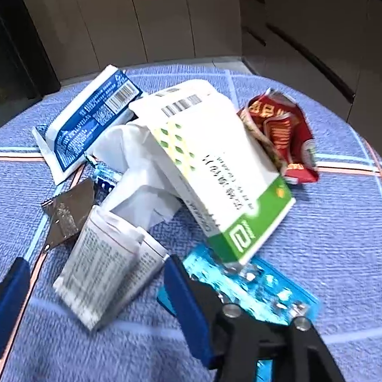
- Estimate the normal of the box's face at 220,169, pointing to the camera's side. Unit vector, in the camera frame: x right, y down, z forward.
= x=0.46, y=-0.33, z=-0.82
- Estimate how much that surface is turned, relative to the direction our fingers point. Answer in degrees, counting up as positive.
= 34
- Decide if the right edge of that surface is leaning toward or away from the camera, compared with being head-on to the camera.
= away from the camera
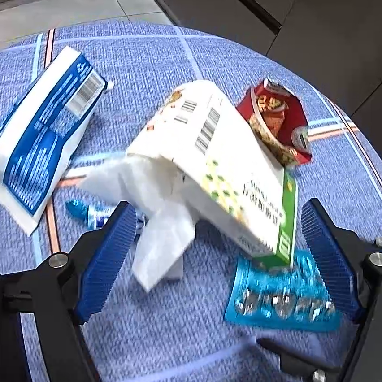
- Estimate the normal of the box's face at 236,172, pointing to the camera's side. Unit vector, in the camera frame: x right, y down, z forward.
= x=0.68, y=-0.26, z=-0.68
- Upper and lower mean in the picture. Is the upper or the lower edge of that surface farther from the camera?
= the upper edge
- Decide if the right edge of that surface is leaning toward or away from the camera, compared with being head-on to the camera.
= away from the camera
